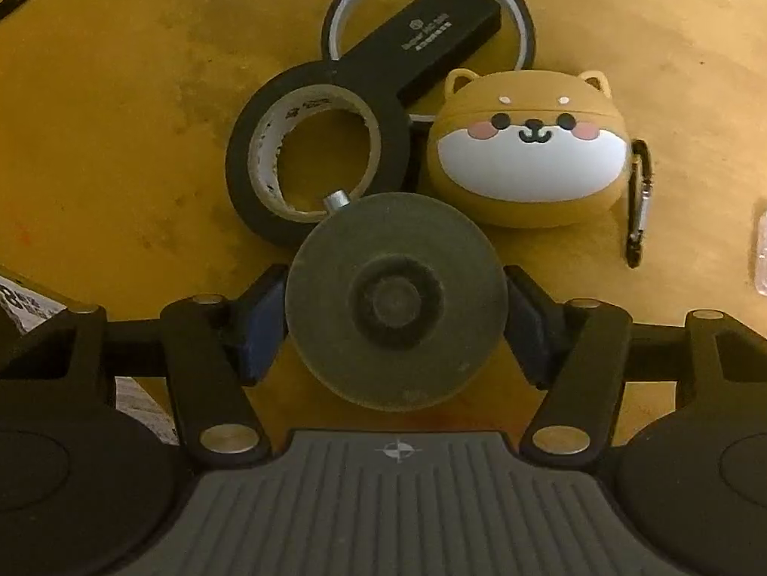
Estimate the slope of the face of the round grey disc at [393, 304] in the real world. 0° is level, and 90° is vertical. 19°
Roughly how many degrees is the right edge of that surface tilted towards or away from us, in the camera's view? towards by 7°
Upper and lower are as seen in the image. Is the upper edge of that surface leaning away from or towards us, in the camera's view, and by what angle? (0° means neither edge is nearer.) towards by 7°
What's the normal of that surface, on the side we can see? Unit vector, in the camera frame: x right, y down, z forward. (-0.13, 0.09, -0.99)
